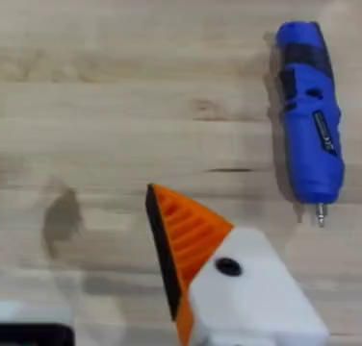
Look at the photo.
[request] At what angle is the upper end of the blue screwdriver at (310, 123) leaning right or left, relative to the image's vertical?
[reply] 5° left
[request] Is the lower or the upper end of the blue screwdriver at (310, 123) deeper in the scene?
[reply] the upper end
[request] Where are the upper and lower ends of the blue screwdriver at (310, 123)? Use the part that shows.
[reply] (300, 19) and (319, 226)
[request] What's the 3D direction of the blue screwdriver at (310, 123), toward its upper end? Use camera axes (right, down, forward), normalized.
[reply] (-0.03, -0.99, 0.15)
